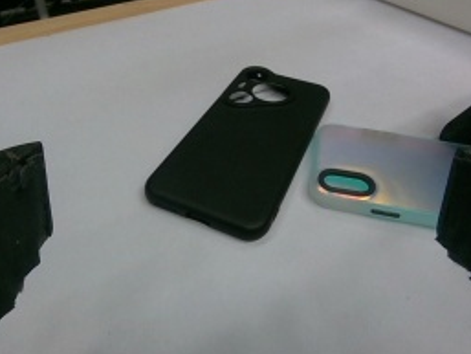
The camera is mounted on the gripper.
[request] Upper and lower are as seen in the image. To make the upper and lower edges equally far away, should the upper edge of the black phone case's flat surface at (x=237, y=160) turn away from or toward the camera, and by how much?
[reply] turn it toward the camera by 47°
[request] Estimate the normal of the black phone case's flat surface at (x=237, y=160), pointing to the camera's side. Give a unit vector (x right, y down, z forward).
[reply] [0.06, -0.70, -0.71]
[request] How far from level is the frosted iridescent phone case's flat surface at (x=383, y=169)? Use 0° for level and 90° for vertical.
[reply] 2°
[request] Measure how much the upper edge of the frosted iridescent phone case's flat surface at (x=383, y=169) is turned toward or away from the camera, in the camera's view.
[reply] away by 51°
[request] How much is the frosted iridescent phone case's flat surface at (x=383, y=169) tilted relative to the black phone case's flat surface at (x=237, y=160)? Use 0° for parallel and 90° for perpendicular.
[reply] 2°
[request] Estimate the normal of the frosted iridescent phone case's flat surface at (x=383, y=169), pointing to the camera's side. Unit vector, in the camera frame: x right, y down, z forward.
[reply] [0.05, -0.73, -0.68]
